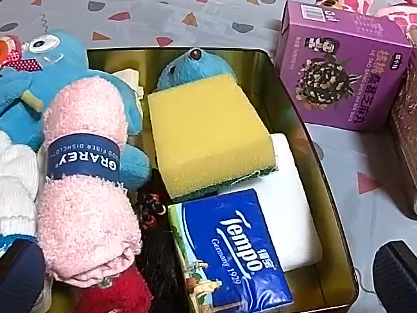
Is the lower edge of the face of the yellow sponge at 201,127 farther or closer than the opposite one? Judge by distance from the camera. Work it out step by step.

Normal (right, down, forward): (-0.07, -0.66, -0.75)
Result: Closer

